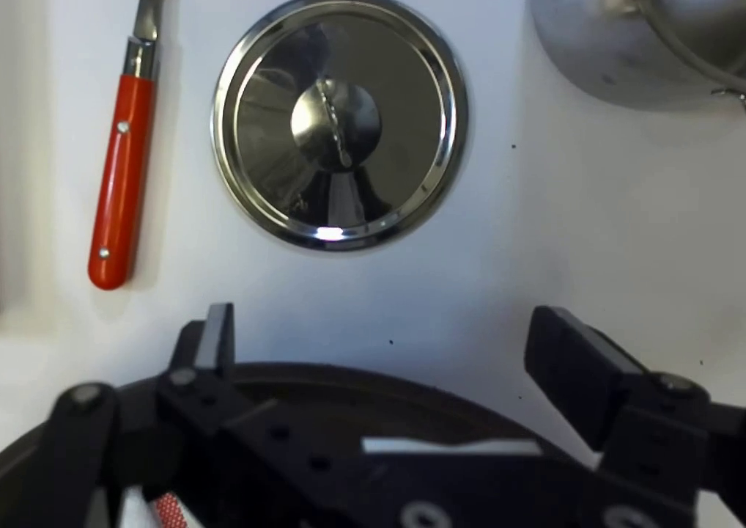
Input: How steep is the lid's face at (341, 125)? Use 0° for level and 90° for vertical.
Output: 2 deg
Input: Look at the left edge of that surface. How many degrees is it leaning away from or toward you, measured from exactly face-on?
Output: toward me by 1 deg
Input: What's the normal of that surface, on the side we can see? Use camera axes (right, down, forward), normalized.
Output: [0.07, 0.17, -0.98]
